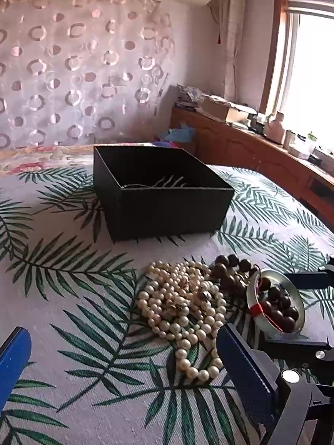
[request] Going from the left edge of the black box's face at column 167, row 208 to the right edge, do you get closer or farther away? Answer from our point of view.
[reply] farther away
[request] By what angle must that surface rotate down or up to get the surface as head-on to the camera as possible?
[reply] turn it up by 36 degrees
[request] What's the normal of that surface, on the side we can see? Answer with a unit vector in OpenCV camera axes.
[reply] [0.40, 0.59, -0.71]
